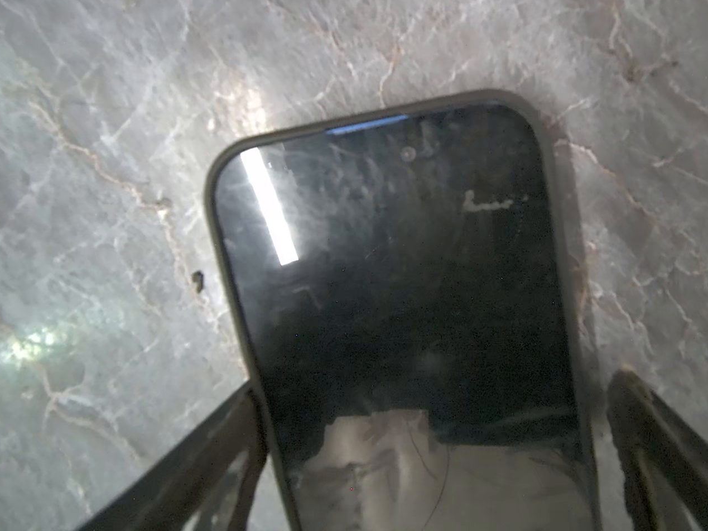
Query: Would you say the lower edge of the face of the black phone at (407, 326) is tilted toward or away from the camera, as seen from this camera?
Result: away from the camera
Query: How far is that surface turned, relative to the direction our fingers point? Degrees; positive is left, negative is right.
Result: 0
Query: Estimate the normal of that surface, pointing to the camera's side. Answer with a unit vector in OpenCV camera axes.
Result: x=-0.20, y=0.34, z=-0.92
